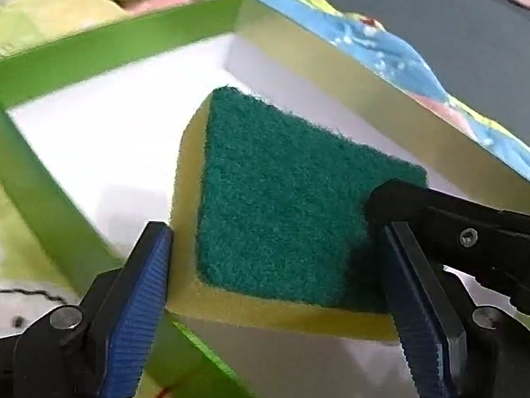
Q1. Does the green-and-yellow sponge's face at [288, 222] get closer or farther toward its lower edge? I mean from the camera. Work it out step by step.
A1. Normal (right, down, forward): (0.48, -0.35, -0.81)
Result: Closer.

